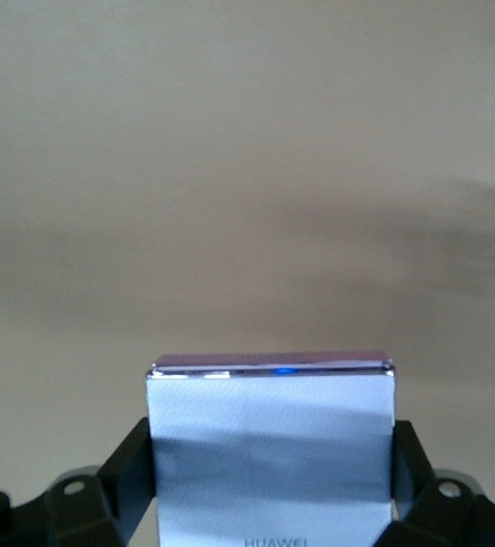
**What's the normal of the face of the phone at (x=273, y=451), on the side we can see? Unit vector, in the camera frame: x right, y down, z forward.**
x=-0.16, y=0.17, z=-0.97

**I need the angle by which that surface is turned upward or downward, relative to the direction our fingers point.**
Downward by 3 degrees

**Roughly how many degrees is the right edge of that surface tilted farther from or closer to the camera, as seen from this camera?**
Closer to the camera by 6 degrees

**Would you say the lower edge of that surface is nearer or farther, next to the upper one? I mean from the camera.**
Farther

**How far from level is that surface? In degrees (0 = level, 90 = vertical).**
11 degrees

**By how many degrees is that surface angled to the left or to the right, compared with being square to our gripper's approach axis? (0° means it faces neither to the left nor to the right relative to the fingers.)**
To the left by 2 degrees

